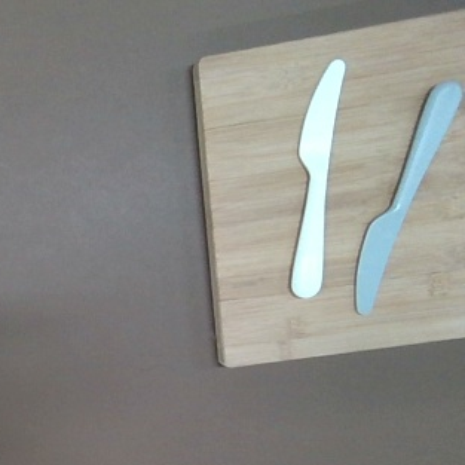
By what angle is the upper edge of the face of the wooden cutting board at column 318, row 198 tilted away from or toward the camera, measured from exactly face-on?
Away by 5°.
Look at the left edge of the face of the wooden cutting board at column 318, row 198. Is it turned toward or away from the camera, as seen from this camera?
Toward.
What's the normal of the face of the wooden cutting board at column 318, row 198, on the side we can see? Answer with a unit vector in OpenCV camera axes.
x=0.33, y=-0.04, z=-0.94
